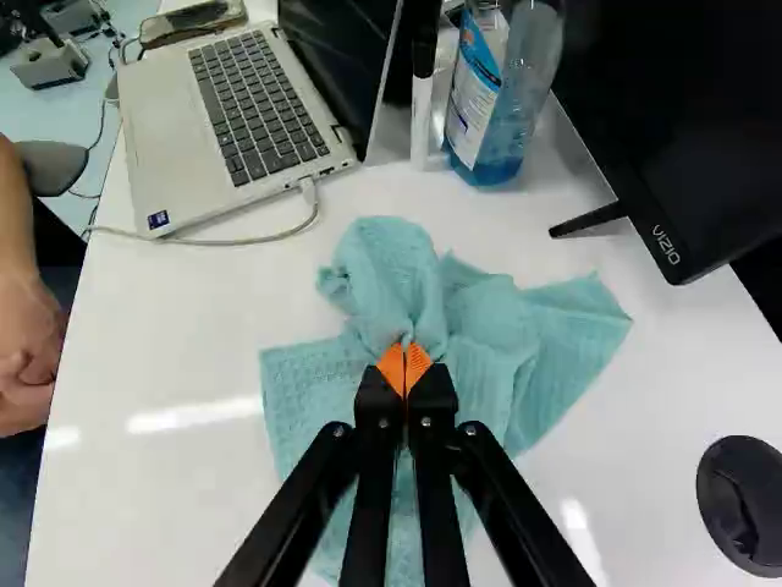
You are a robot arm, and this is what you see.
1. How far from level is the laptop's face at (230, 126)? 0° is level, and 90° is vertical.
1 degree
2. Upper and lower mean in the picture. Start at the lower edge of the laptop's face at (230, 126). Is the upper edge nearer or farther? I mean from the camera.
farther
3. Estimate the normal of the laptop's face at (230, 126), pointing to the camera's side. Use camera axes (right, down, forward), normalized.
x=-0.04, y=-0.41, z=-0.91
